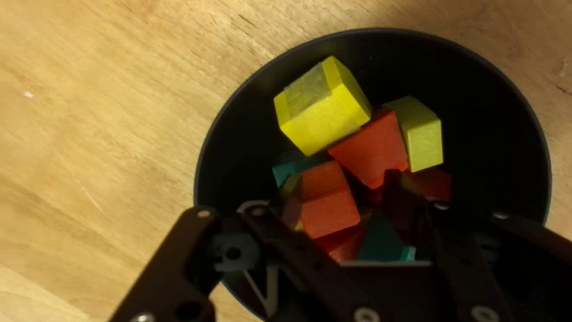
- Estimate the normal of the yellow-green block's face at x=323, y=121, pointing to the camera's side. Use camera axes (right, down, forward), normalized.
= [0.00, 0.73, -0.68]
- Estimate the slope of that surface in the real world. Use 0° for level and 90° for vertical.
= 30 degrees.
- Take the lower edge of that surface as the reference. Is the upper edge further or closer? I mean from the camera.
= Closer.
